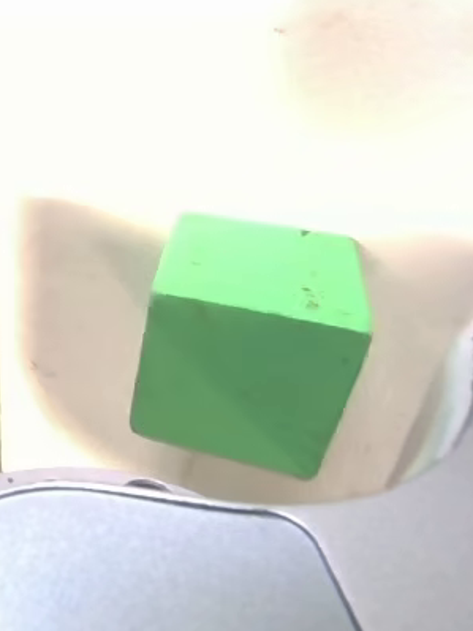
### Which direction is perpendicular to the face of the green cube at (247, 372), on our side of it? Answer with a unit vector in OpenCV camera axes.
(-0.05, 0.51, -0.86)

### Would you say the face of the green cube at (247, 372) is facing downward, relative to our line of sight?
yes

